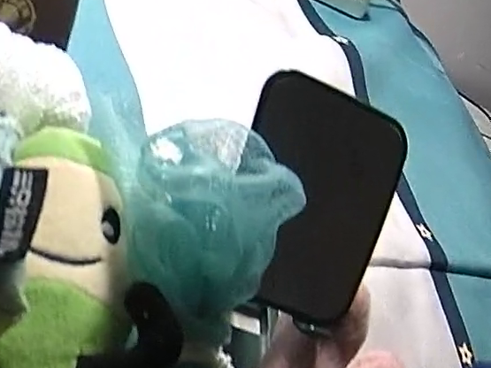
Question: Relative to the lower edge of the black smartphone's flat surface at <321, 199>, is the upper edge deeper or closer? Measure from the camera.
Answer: Closer

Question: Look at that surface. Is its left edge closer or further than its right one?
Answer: Closer

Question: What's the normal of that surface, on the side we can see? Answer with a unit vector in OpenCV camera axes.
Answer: (0.33, 0.21, -0.92)

